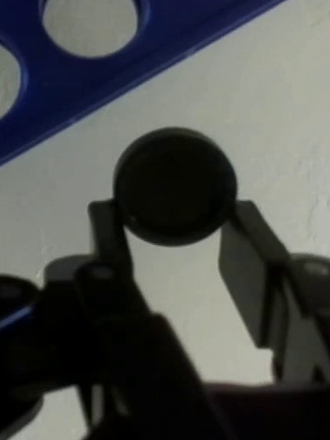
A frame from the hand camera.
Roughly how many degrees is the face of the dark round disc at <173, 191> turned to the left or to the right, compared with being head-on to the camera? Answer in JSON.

{"direction": "right", "degrees": 5}

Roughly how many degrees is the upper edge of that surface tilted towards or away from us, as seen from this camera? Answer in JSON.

{"direction": "towards", "degrees": 1}

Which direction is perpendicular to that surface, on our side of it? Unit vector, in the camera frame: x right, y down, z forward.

[0.07, 0.06, -1.00]

